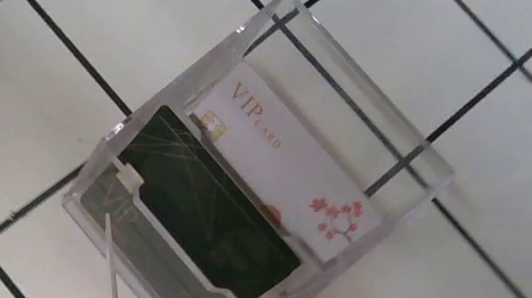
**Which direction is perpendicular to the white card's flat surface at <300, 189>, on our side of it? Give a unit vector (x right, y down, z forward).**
[-0.07, -0.08, -0.99]

